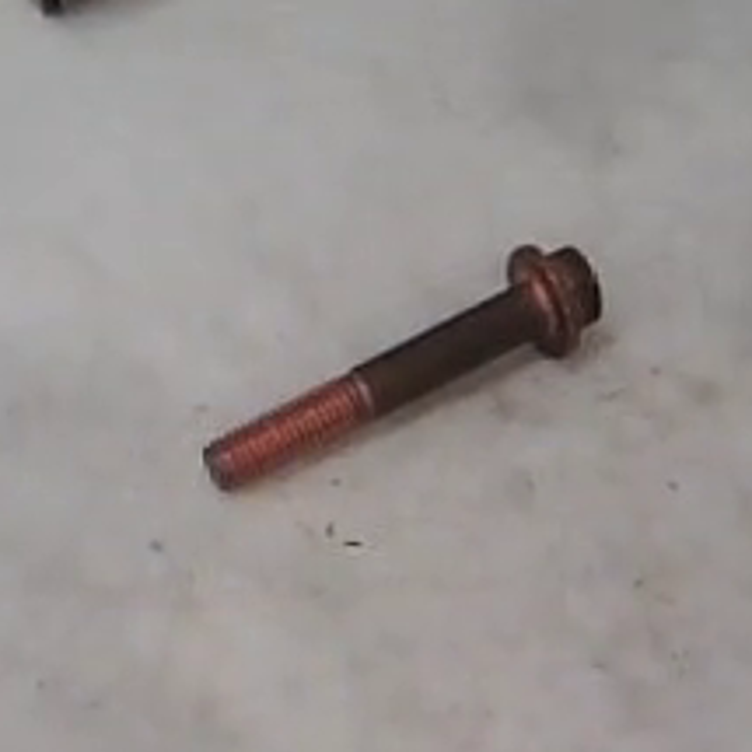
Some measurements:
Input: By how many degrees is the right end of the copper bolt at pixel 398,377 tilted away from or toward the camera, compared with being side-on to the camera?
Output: 17 degrees away.
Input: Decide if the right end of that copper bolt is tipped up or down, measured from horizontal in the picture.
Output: Up.
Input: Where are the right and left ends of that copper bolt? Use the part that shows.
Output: 595,276 and 209,473
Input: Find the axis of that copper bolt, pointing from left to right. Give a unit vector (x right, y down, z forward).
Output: (0.86, -0.42, 0.28)
